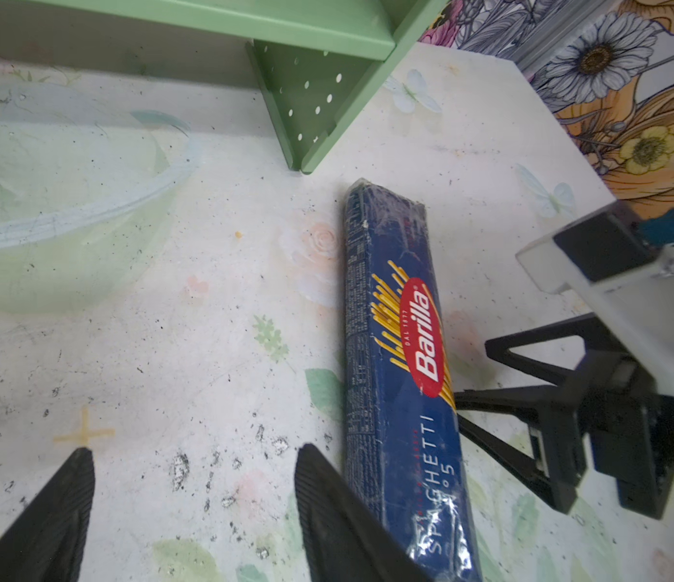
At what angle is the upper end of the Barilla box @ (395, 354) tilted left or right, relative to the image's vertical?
left by 6°

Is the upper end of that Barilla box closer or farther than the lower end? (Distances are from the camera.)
farther

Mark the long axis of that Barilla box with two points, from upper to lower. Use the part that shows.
(377, 176) and (418, 576)

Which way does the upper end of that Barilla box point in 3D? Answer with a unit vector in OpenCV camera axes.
(-0.02, -0.89, 0.45)

